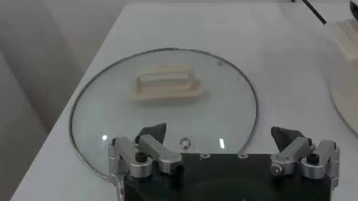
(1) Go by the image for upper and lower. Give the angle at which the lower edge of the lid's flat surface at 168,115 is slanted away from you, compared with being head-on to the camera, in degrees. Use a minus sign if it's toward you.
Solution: -39
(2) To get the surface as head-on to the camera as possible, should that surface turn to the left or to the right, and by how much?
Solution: turn it 6 degrees to the right
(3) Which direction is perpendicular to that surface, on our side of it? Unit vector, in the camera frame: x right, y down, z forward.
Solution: [-0.06, -0.67, -0.74]
